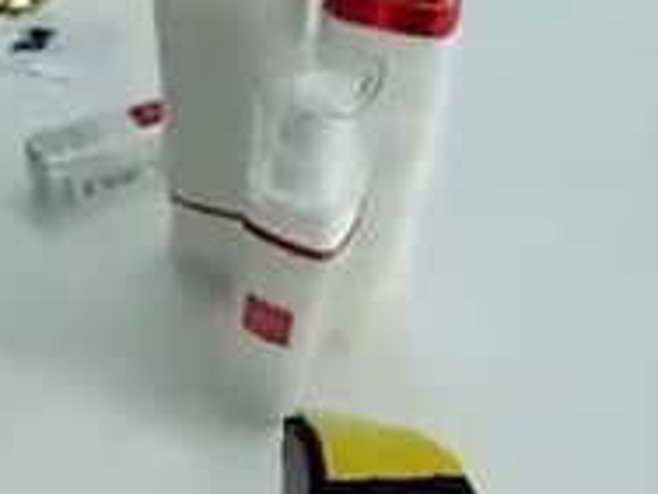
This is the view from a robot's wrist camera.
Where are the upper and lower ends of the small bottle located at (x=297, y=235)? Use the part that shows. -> (x=319, y=57) and (x=259, y=411)
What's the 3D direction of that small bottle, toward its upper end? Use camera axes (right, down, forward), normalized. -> x=0.15, y=-0.76, z=-0.64
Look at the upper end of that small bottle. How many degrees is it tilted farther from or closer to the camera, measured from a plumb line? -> farther from the camera by 6 degrees
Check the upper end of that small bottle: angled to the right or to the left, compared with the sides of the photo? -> to the right
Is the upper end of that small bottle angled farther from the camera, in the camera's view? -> no
